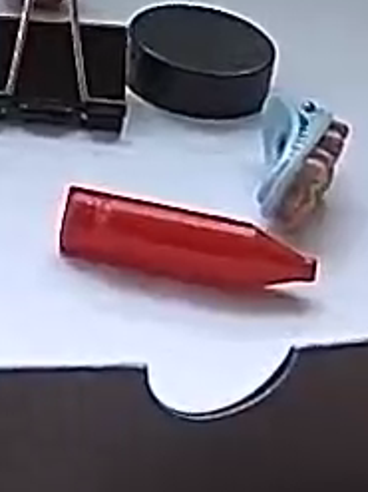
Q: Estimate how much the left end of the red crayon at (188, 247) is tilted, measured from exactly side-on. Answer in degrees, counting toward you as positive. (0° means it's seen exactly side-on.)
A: 1
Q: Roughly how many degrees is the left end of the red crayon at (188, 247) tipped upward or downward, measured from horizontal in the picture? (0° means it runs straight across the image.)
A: Upward by 12 degrees.
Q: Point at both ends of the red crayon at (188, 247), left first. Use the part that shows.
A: (61, 220) and (315, 273)
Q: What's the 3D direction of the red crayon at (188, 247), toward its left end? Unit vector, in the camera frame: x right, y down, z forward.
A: x=-0.98, y=-0.20, z=-0.02
